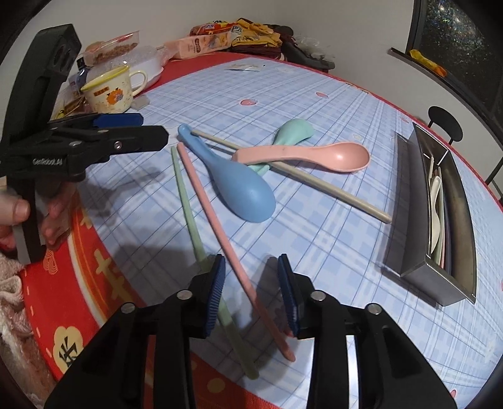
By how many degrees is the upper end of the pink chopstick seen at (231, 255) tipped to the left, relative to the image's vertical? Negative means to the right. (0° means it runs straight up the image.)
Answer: 28
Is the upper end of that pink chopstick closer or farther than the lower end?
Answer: Farther.
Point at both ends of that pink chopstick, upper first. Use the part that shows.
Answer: (179, 142) and (293, 361)
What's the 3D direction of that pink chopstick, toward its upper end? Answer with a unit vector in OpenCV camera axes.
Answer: x=-0.47, y=-0.74, z=0.48
